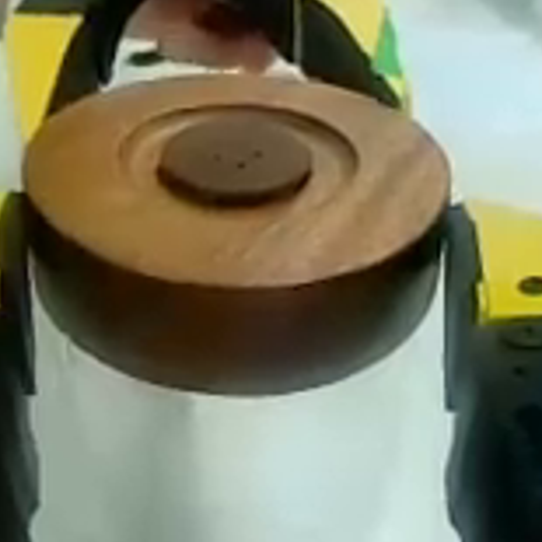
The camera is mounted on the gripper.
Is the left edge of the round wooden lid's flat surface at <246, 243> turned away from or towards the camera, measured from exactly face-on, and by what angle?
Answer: 3 degrees towards
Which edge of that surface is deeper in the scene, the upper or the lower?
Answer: upper
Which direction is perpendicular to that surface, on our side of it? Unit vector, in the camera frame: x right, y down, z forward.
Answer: (0.06, -0.68, -0.73)
